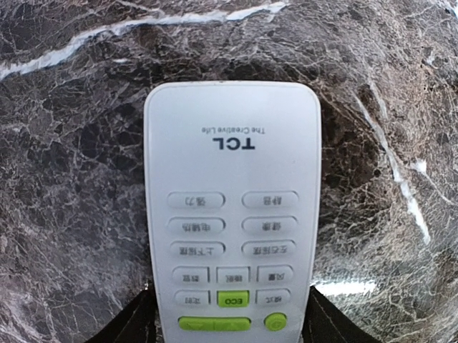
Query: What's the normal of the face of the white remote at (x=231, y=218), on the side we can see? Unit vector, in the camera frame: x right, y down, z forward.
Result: (0.02, 0.10, -1.00)
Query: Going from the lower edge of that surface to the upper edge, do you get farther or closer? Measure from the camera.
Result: closer
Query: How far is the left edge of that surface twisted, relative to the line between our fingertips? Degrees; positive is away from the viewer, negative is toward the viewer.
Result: -1
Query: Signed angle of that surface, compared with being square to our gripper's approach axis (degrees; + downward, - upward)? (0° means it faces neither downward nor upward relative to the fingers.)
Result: -18
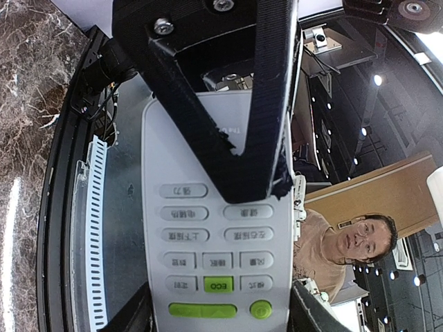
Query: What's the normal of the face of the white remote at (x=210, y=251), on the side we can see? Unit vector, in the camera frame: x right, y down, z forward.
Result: (0.02, -0.04, -1.00)
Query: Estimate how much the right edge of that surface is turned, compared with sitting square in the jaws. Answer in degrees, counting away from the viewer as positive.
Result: 1
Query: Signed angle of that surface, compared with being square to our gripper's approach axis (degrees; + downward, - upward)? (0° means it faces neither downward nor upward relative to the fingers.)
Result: -26
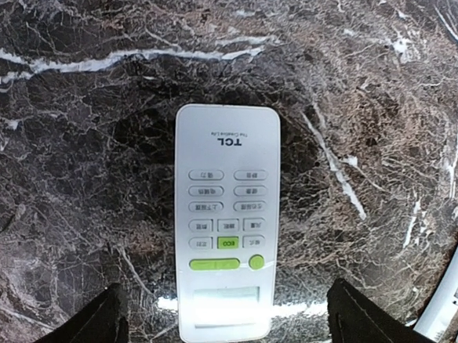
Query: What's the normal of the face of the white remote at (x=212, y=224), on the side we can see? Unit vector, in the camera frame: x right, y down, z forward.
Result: (0.19, 0.04, -0.98)
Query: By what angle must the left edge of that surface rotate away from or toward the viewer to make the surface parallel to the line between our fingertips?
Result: turn it 10° away from the viewer
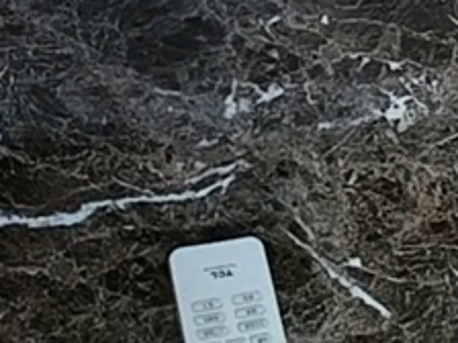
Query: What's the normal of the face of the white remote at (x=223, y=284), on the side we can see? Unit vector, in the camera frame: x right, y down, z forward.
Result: (0.23, -0.29, -0.93)
